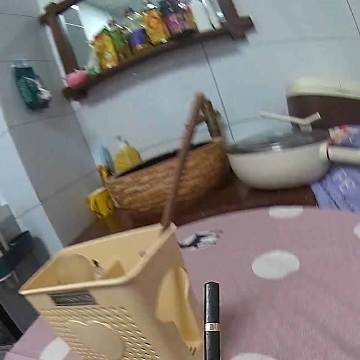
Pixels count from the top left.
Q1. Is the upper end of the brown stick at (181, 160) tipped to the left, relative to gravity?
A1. no

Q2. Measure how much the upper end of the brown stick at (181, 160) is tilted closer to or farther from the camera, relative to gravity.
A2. 11 degrees farther from the camera

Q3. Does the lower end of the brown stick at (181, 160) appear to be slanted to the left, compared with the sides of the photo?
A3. yes

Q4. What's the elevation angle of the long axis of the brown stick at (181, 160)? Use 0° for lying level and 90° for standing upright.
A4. 56 degrees

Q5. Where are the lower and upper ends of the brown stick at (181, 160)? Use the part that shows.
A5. (164, 230) and (201, 92)

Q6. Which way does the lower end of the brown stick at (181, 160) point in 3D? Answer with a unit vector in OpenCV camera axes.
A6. (-0.23, 0.97, 0.01)

